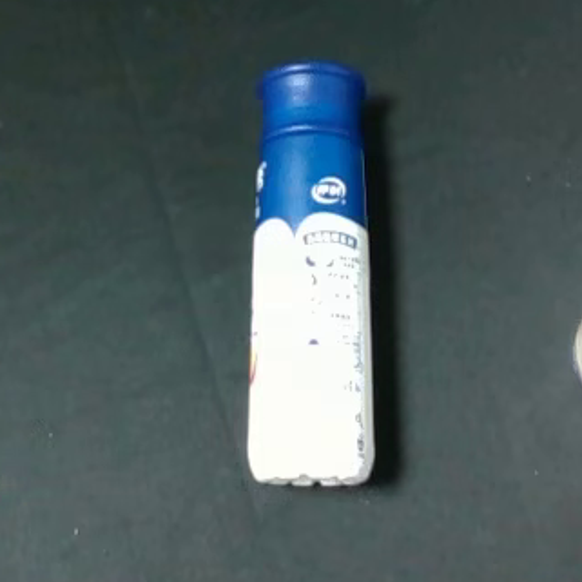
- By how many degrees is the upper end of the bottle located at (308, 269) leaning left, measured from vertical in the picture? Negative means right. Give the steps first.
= Ends: upper (306, 62); lower (311, 485)
Result: 1
